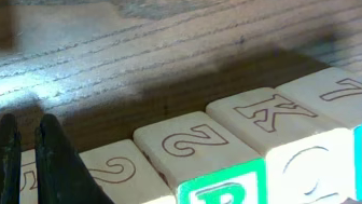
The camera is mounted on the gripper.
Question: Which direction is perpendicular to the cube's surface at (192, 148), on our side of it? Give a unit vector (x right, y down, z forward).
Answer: x=-0.03, y=-0.84, z=-0.55

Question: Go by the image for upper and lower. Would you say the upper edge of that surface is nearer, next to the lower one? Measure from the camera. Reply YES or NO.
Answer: NO

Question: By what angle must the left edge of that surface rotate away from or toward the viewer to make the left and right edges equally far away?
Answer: 0°

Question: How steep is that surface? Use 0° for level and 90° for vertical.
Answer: 88°

